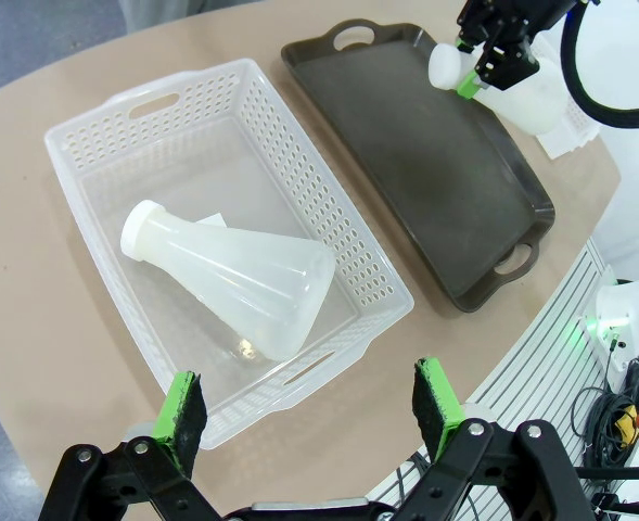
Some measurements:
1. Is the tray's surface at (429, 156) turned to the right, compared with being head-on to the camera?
yes
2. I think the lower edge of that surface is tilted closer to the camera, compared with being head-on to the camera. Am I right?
yes
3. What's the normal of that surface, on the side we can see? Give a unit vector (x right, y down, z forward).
x=0.34, y=-0.27, z=-0.90
